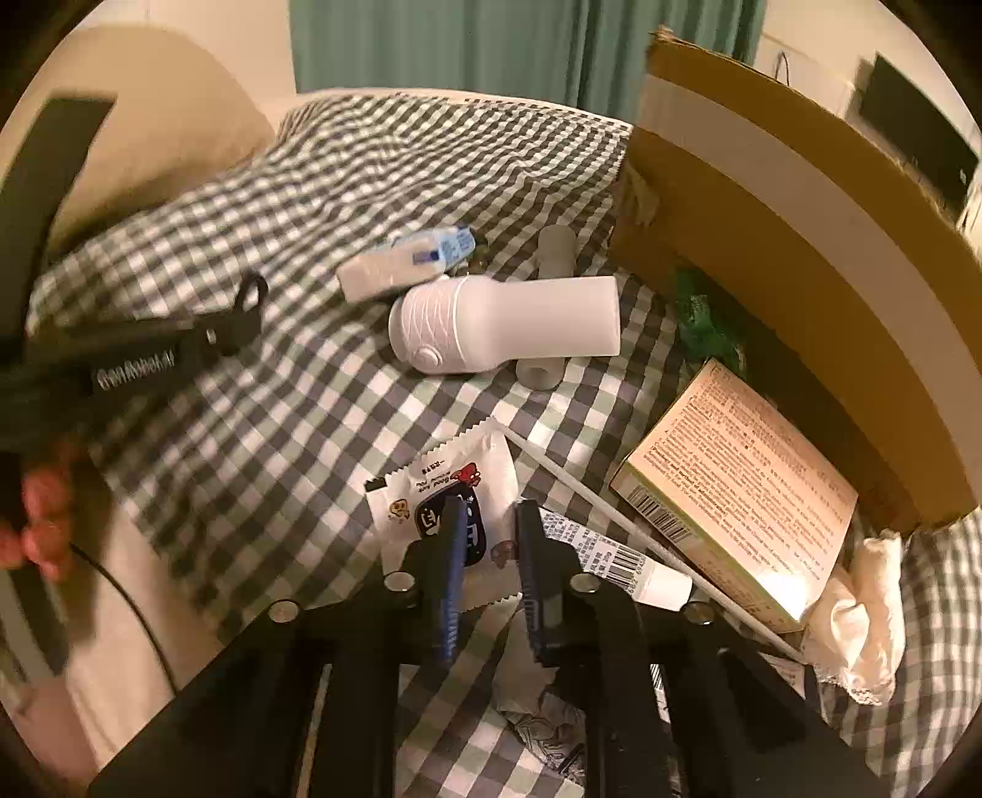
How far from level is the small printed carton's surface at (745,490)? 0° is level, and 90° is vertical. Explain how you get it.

Normal (right, down, forward): x=-0.06, y=-0.53, z=-0.85
Up: x=0.04, y=-0.52, z=-0.85
Result: 6°.

